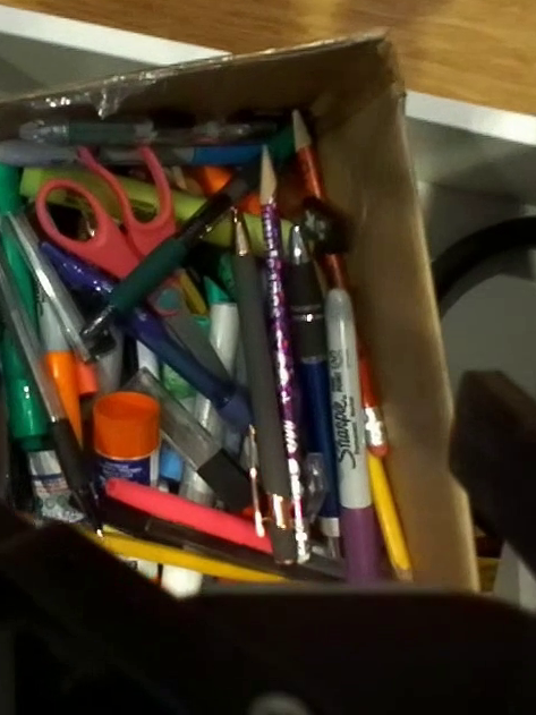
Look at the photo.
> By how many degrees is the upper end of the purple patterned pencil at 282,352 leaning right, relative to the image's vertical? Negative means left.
-5
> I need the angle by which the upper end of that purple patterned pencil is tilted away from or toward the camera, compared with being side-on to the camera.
toward the camera by 3 degrees
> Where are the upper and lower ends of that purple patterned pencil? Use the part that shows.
263,150 and 302,561
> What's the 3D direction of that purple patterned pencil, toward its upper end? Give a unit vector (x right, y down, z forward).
[-0.09, -0.99, -0.05]
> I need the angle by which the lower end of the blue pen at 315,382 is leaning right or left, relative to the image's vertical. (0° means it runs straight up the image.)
right by 7 degrees
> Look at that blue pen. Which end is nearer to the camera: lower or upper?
the upper end
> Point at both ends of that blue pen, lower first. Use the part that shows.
336,546 and 294,224
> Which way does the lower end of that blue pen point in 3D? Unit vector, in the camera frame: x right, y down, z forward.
[0.12, 0.96, 0.23]
